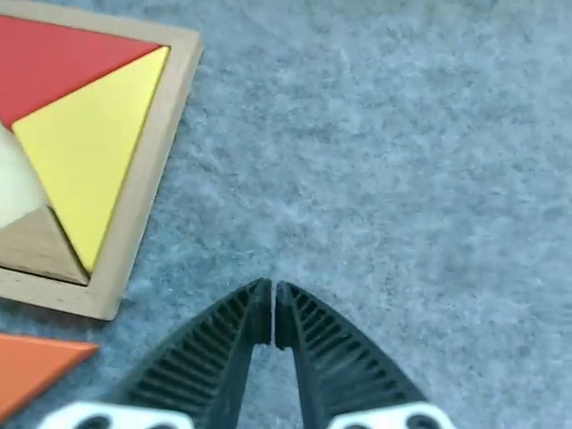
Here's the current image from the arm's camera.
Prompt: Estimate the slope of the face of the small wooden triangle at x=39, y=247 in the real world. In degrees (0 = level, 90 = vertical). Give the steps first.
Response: Normal (right, down, forward): (-0.04, -0.28, -0.96)
Up: (0.01, -0.29, -0.96)
Result: 3 degrees.

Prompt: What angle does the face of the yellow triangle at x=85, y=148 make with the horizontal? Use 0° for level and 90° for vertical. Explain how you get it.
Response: Normal (right, down, forward): (-0.01, -0.29, -0.96)
Up: (0.01, -0.29, -0.96)
Result: 1 degree.

